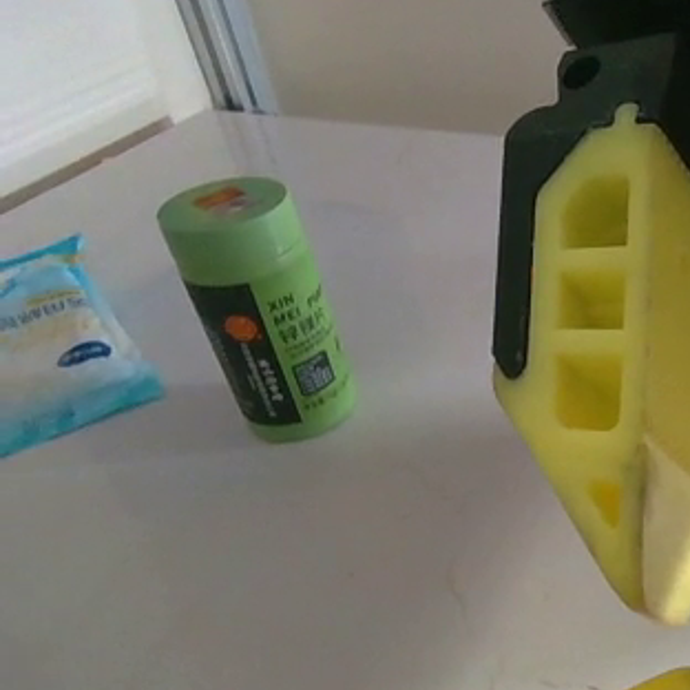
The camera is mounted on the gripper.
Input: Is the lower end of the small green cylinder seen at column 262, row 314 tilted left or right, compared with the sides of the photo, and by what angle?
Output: 21 degrees right
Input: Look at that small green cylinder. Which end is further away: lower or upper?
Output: Lower
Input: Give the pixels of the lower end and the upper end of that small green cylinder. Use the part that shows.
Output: column 310, row 439 and column 212, row 181
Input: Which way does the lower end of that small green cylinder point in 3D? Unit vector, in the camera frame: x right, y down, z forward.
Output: [0.25, 0.83, 0.49]
